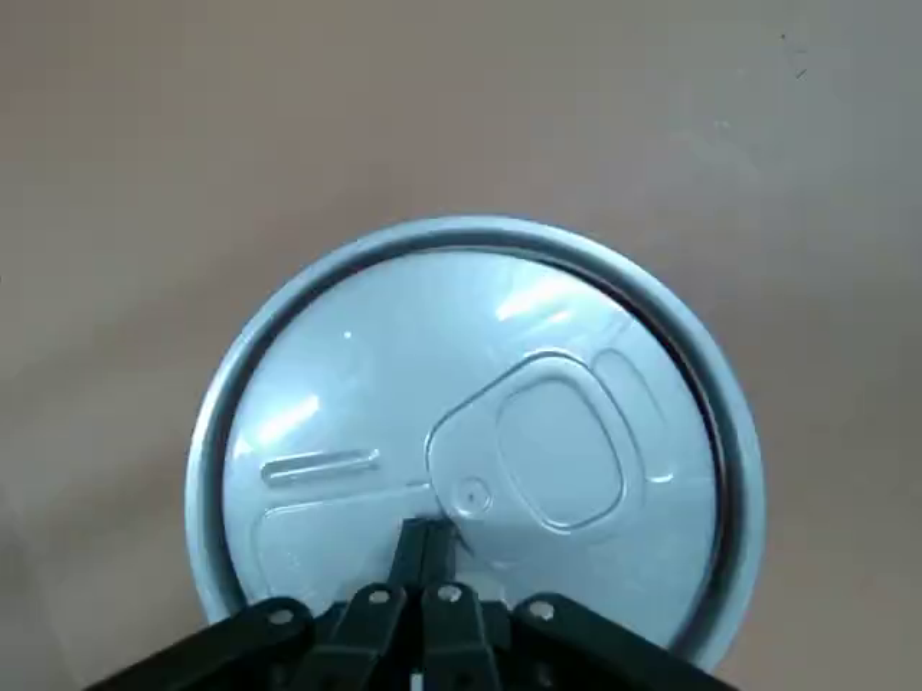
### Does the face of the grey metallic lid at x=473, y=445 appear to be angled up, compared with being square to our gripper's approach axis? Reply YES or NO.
YES

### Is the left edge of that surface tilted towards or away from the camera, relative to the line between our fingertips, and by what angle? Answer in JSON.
{"direction": "away", "degrees": 5}

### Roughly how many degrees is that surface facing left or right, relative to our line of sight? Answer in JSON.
{"direction": "left", "degrees": 4}

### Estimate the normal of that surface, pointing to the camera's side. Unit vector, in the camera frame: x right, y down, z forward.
x=-0.09, y=-0.08, z=-0.99

